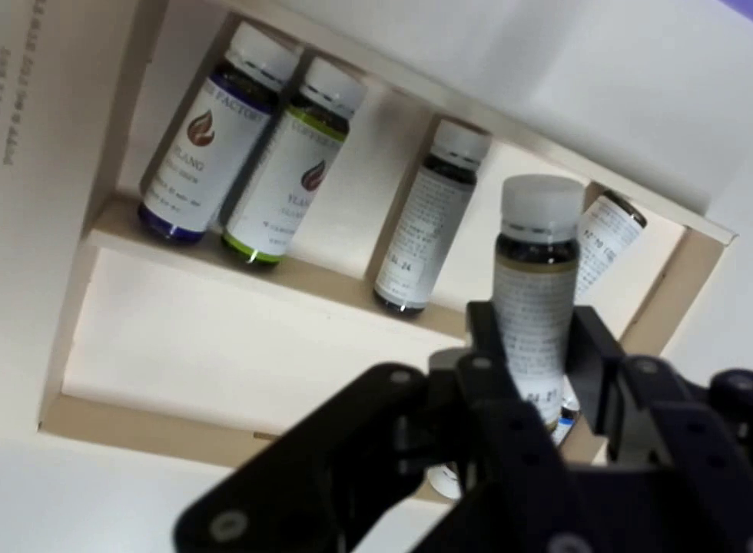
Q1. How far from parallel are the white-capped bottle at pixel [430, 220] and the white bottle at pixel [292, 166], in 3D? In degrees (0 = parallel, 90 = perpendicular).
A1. 8 degrees

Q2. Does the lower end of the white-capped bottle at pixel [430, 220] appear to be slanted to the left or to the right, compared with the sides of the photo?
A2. Left

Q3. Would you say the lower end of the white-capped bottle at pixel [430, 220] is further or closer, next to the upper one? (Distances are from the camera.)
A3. Further

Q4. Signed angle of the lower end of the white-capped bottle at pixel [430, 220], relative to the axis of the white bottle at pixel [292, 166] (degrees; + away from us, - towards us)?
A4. 3

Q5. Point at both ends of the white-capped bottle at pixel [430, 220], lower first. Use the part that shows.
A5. [394, 311] and [467, 126]

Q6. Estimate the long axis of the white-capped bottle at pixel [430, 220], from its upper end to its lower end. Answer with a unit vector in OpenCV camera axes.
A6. [-0.34, 0.89, 0.30]

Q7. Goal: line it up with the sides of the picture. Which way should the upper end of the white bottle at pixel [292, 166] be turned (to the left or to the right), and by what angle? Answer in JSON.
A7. {"turn": "left", "degrees": 26}

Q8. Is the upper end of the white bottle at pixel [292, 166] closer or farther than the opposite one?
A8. Closer

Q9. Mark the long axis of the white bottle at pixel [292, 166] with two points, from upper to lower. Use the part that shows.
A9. [341, 69] and [245, 261]

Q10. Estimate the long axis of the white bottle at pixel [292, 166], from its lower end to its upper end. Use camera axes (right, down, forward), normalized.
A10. [0.47, -0.84, -0.26]

